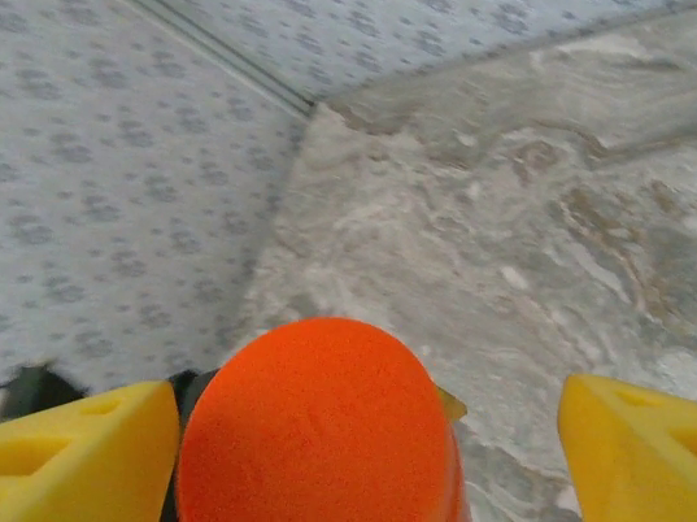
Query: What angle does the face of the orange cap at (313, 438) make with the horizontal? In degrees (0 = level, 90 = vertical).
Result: 36°
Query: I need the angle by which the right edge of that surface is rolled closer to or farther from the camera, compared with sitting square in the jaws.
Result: 7° closer to the camera
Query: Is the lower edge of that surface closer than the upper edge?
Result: yes
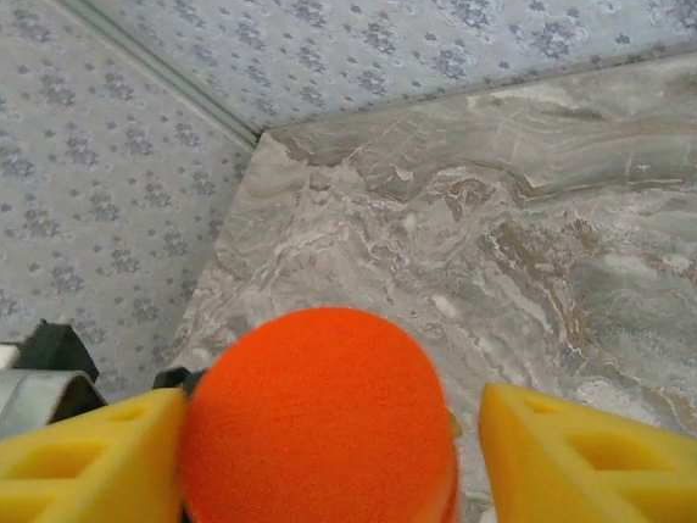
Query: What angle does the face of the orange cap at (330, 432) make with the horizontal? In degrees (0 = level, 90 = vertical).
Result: 41°
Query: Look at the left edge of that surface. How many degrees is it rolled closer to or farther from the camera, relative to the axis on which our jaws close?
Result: 3° closer to the camera
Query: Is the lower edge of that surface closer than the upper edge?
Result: yes
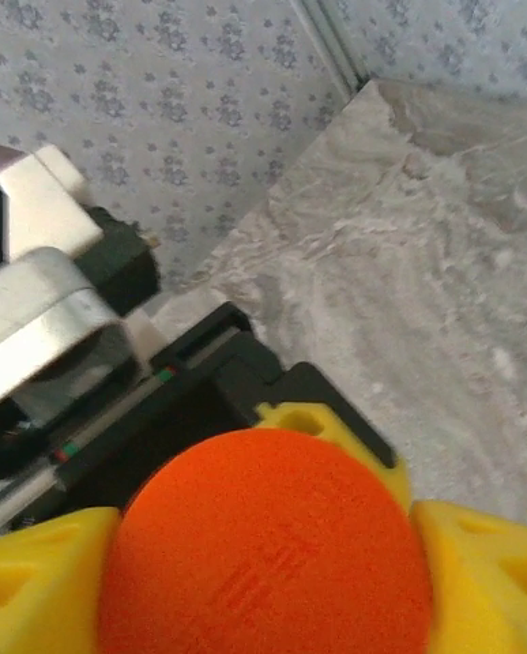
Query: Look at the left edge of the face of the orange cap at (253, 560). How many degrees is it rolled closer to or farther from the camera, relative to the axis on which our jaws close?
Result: 2° closer to the camera
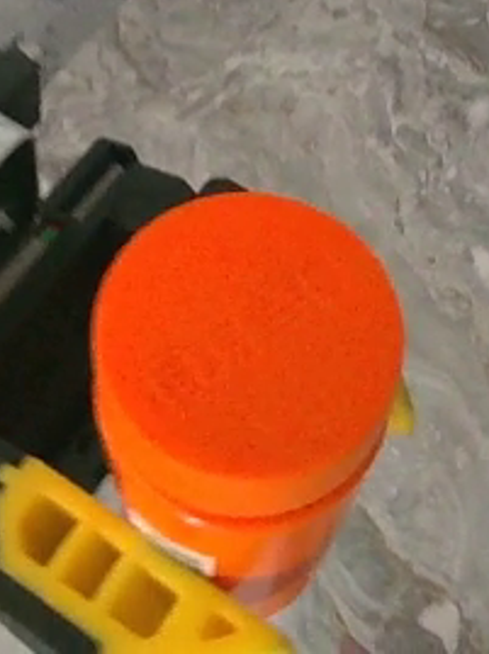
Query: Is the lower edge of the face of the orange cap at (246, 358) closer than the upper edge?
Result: yes
